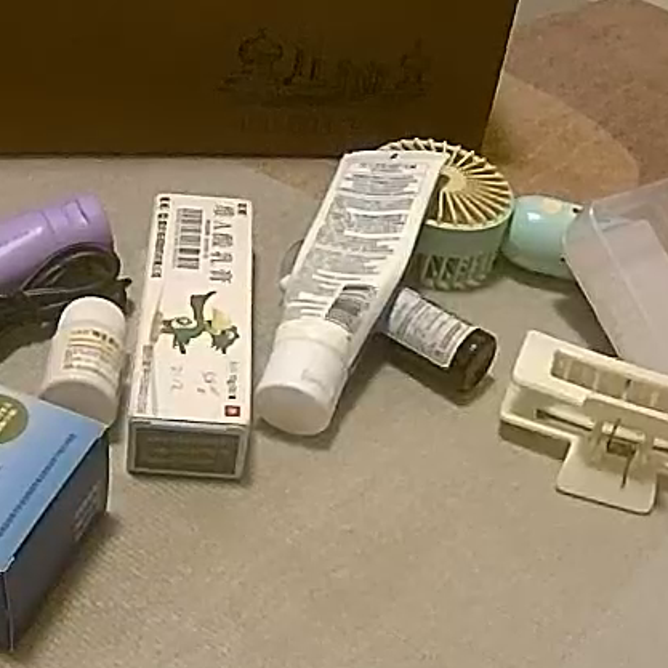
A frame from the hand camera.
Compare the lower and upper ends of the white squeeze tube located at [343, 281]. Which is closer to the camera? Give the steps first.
Ends: upper [408, 127]; lower [279, 434]
Axis, lower to upper (right, down, forward): [0.28, -0.68, 0.68]
Result: lower
